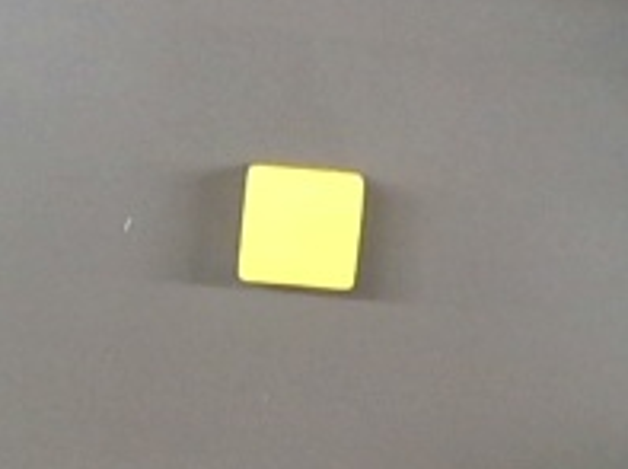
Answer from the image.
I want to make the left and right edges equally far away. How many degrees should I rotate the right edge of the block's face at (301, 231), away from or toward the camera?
turn it 3° toward the camera
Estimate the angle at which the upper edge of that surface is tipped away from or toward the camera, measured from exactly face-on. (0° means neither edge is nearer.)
5° toward
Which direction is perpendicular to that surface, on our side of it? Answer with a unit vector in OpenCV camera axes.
x=0.05, y=0.10, z=-0.99
